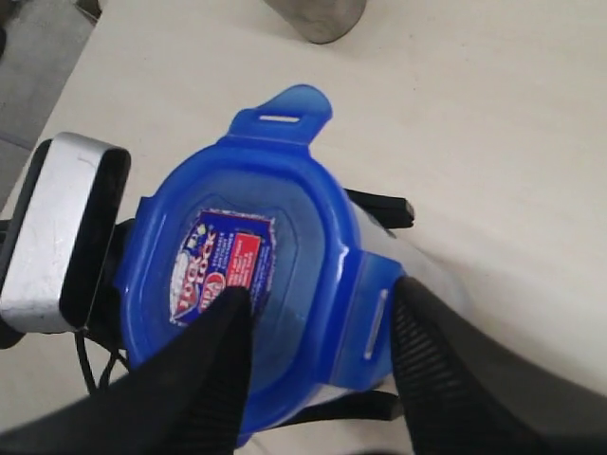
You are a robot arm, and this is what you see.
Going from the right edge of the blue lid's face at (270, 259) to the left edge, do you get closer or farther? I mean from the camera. Farther.
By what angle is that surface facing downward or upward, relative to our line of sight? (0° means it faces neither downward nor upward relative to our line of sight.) Upward by 10°.
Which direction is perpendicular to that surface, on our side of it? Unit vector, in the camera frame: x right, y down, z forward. x=-0.49, y=-0.20, z=-0.85
